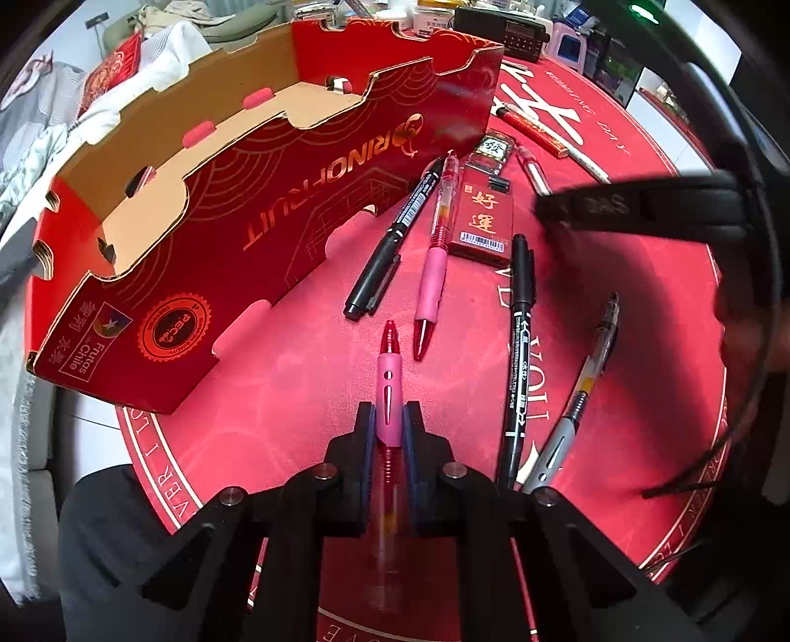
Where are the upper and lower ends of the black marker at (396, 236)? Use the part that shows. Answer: (443, 155) and (351, 320)
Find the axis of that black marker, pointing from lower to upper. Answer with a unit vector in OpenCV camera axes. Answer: [0.40, -0.85, 0.35]
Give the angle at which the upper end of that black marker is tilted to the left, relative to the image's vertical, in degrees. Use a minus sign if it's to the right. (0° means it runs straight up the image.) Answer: -29
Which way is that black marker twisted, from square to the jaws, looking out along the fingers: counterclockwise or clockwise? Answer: clockwise
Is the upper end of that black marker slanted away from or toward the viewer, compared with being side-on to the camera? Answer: away from the viewer
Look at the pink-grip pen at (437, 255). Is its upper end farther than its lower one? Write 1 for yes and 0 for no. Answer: 1
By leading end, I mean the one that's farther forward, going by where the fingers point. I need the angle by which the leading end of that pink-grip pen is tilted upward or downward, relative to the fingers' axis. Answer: upward by 57 degrees
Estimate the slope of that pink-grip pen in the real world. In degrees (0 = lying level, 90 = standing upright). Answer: 2 degrees
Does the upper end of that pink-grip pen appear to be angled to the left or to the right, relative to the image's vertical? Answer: to the right
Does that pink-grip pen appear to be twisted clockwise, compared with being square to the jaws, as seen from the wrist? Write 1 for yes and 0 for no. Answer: 1
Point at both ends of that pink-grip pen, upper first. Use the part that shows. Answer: (453, 150) and (417, 361)
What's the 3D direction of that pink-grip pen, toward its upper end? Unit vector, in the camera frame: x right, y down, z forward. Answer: [0.21, -0.91, 0.36]
